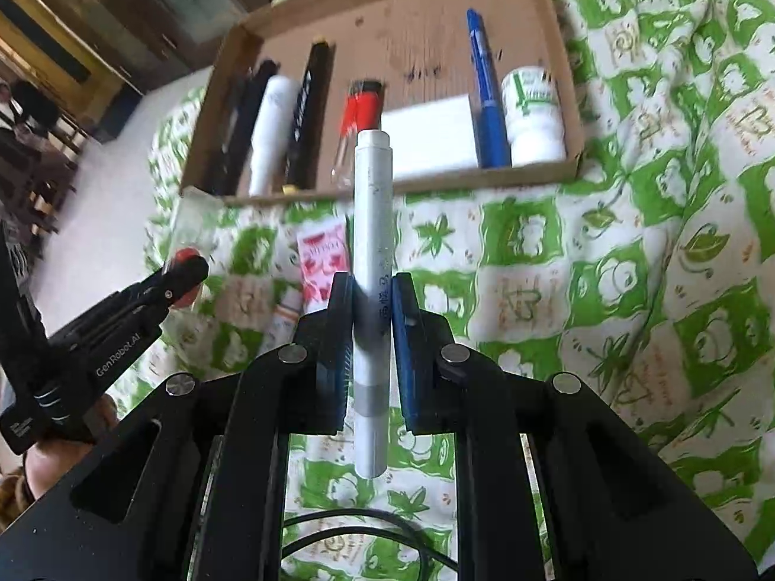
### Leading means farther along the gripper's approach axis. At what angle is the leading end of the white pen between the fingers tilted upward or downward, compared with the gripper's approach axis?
68° upward

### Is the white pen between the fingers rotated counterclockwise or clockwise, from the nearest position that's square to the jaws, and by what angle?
0°

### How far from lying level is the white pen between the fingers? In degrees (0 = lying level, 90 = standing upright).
21°

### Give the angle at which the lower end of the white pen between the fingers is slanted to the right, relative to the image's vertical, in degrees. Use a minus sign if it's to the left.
0

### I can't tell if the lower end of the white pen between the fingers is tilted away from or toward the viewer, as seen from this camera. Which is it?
away from the viewer

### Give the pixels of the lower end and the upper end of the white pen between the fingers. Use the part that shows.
x=372, y=478 and x=374, y=129

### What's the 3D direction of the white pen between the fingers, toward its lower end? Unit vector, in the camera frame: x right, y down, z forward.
[0.00, 0.99, 0.13]

